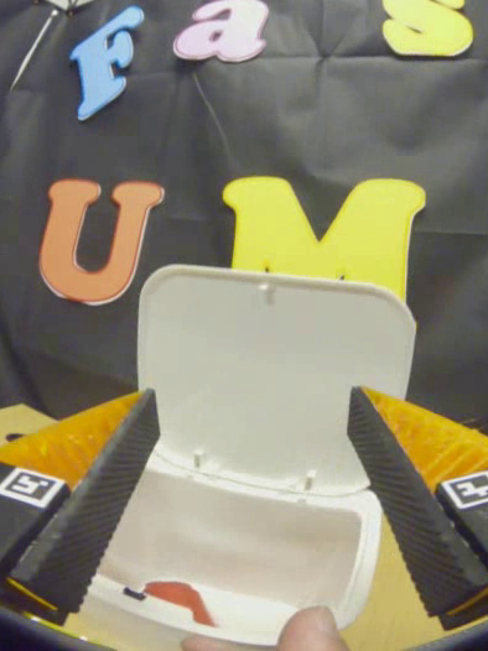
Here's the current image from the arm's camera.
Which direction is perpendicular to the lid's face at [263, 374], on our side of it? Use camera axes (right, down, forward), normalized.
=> (-0.35, 0.21, -0.91)
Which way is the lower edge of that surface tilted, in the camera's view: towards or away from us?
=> away
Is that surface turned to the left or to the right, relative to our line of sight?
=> left
